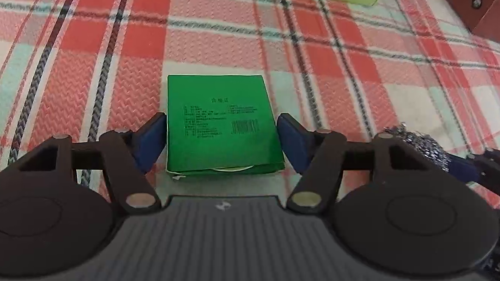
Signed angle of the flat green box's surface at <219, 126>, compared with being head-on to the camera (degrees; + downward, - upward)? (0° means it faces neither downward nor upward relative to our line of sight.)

-25

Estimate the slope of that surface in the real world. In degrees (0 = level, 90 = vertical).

7°

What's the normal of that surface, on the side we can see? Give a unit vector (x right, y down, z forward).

x=0.18, y=-0.38, z=-0.91

